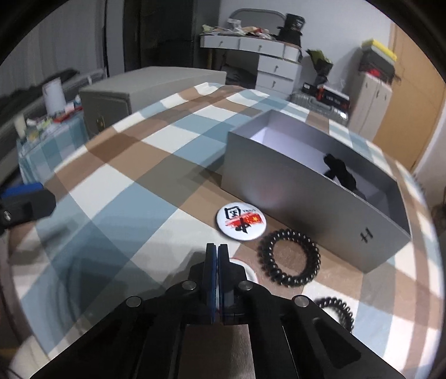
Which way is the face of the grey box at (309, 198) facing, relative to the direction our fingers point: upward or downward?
downward
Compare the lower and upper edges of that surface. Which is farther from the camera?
the lower edge
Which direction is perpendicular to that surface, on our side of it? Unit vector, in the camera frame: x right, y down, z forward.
x=-0.54, y=0.55, z=-0.64
